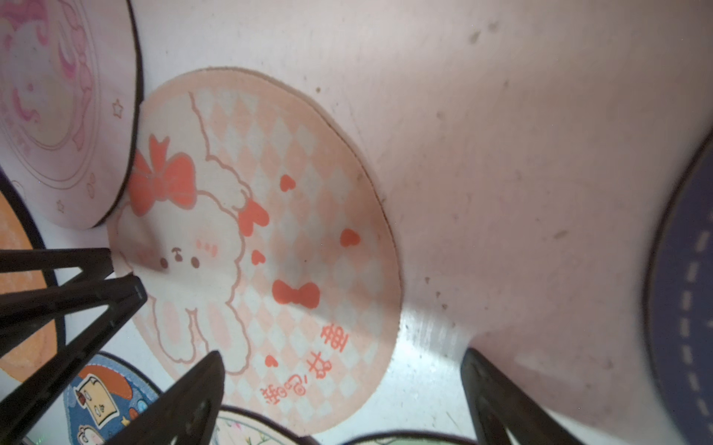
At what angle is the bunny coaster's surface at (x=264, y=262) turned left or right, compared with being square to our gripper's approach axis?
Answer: left by 20 degrees
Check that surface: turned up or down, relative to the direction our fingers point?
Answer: up
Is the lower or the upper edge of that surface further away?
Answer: lower
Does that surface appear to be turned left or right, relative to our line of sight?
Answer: left
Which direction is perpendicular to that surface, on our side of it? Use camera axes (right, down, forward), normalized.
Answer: [-0.30, 0.19, -0.93]
